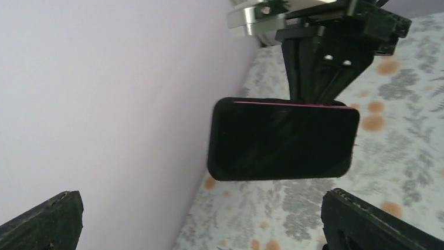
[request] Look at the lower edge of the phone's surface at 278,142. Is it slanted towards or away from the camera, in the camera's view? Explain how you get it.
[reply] Normal (right, down, forward): x=0.33, y=0.23, z=-0.92
Result: Away
